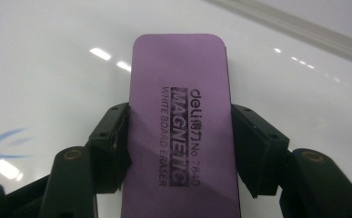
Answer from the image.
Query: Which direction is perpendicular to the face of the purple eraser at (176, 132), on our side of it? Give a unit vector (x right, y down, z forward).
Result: [0.04, -0.25, -0.97]
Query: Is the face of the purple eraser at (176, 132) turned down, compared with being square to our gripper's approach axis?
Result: No
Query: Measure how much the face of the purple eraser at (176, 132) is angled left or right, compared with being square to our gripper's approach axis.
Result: Left by 3°
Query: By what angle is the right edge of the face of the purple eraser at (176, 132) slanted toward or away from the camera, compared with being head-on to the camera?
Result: Away from the camera by 3°
